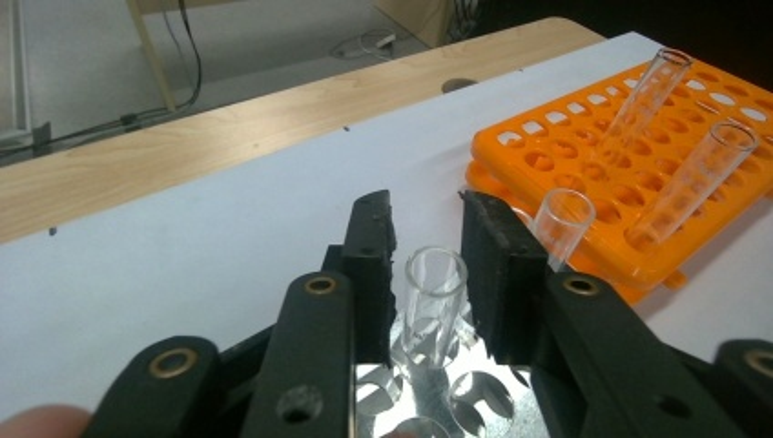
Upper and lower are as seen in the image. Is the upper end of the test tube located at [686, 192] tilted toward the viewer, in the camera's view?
yes
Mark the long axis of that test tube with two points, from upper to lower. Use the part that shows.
[744, 126] and [636, 249]
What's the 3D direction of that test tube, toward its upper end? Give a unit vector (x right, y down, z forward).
x=-0.02, y=-0.61, z=-0.79
